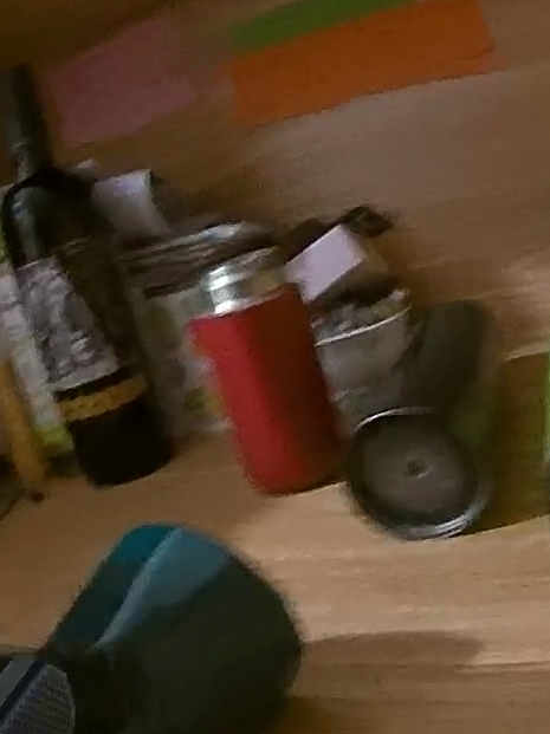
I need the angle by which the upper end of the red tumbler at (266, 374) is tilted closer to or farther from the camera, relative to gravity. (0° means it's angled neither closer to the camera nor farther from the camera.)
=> 2 deg farther
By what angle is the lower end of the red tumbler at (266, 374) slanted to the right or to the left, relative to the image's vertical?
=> 18 deg right
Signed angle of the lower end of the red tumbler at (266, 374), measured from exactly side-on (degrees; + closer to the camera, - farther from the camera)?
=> -13
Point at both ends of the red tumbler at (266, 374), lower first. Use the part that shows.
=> (304, 492) and (229, 256)
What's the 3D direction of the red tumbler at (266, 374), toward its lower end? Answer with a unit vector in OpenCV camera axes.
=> x=0.30, y=0.93, z=0.21
